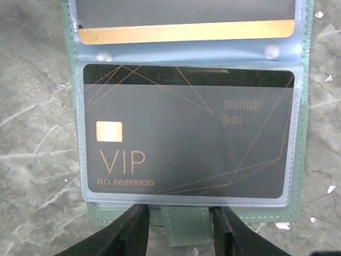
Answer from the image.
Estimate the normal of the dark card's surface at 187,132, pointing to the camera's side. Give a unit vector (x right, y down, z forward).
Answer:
(-0.10, 0.14, -0.99)
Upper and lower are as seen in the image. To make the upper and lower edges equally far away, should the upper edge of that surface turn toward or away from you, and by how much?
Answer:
Turn it 9 degrees away from me
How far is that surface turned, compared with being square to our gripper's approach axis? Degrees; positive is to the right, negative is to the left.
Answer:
-2
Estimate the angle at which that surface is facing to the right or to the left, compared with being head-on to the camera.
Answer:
3 degrees left
